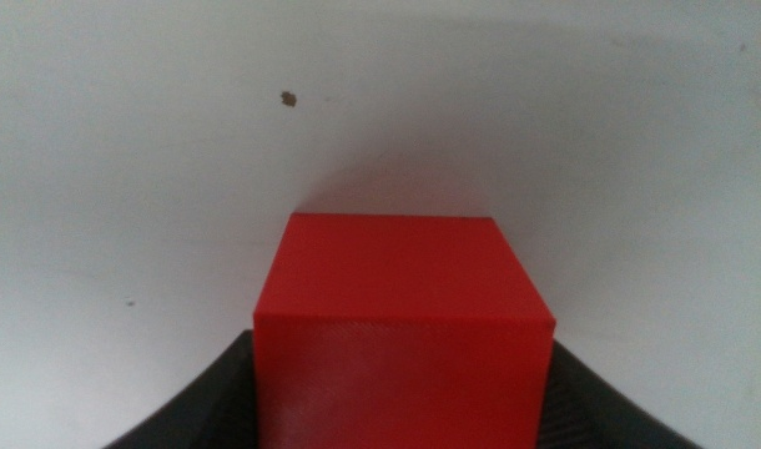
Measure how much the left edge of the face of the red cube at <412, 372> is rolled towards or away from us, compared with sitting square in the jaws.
2 deg towards us

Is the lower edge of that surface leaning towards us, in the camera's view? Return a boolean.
False

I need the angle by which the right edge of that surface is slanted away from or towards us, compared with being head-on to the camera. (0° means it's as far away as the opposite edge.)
8 deg away from us

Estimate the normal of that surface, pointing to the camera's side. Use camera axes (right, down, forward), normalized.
[0.07, 0.30, -0.95]

